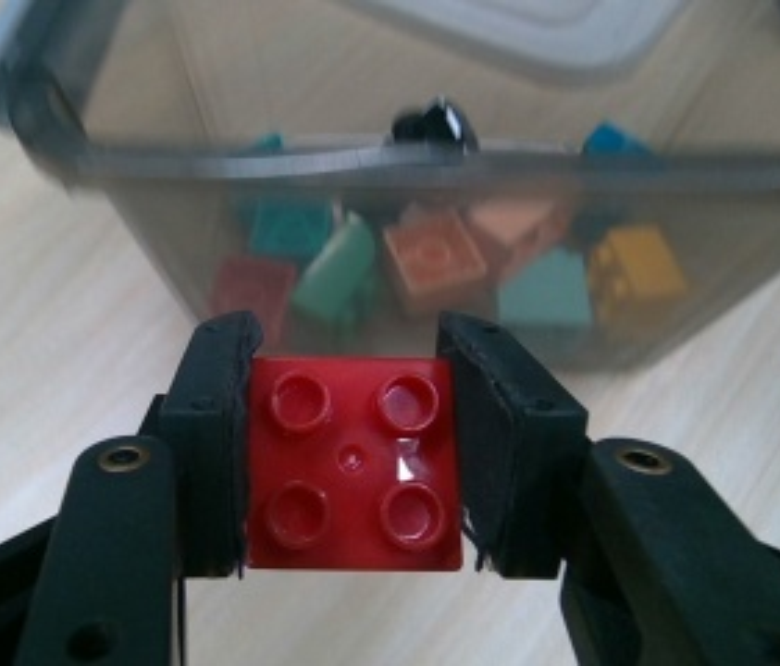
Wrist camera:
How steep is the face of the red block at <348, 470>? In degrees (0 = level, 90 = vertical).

16°.

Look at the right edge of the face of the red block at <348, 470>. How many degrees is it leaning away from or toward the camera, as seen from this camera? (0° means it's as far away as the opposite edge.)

8° away from the camera.

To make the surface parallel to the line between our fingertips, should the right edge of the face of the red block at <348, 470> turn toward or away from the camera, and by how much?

Turn it 3° toward the camera.

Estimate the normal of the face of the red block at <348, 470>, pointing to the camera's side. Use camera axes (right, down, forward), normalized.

(0.20, -0.28, -0.94)

